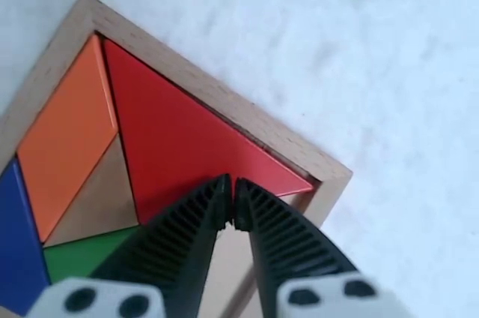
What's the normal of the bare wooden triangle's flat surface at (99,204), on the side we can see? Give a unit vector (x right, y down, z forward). [0.14, 0.14, -0.98]
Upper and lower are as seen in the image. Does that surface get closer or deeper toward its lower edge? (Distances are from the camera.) deeper
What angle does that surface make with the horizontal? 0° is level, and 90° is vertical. 1 degree
